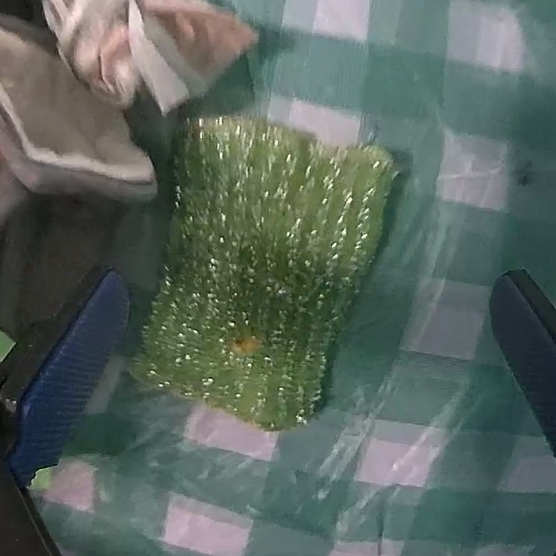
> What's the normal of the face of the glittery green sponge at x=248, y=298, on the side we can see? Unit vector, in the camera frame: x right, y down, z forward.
[-0.07, 0.13, -0.99]
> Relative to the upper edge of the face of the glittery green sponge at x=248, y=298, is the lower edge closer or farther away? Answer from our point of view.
farther away
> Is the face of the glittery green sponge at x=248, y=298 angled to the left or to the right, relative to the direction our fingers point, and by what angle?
left by 1 deg
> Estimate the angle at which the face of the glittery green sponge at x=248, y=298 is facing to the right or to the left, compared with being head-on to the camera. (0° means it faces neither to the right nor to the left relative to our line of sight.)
left by 7 deg
